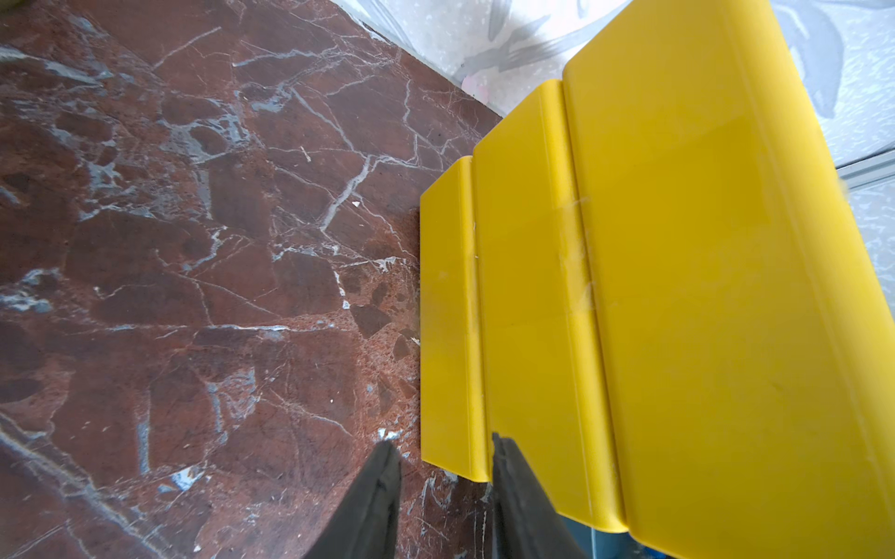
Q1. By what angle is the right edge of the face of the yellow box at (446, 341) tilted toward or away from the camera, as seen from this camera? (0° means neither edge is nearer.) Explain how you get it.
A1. Normal (right, down, forward): (-0.85, -0.09, -0.51)
Result: 59° toward

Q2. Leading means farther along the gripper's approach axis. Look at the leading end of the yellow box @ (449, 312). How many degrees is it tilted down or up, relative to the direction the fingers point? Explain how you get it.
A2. Ends: upper (444, 157); lower (454, 482)
Axis, lower to upper (right, down, forward): (-0.03, -0.97, 0.23)
Fingers: (-0.01, -0.46, 0.89)
Result: 49° up

